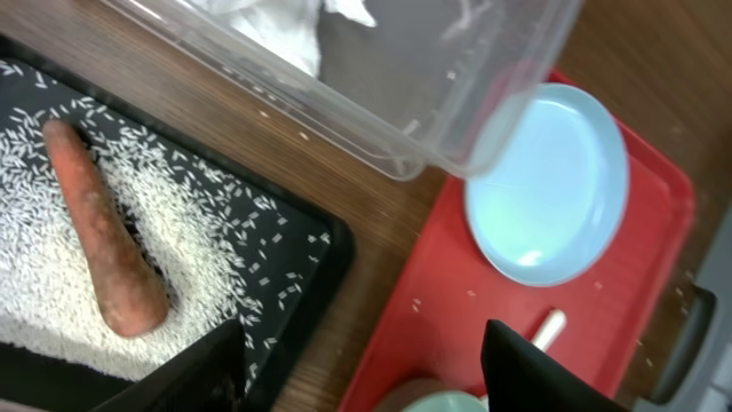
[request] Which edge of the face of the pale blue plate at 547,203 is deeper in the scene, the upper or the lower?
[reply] the lower edge
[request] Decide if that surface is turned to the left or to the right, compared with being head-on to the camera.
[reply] to the right
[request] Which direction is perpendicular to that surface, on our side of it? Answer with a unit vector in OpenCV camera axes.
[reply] [0.29, 0.12, -0.95]
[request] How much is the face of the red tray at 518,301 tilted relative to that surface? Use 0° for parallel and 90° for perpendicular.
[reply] 1 deg
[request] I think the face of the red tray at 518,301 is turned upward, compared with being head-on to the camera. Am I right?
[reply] no
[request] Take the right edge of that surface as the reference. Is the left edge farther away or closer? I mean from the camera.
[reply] closer
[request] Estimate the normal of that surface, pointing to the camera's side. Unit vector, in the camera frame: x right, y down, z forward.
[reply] [0.30, 0.11, -0.95]
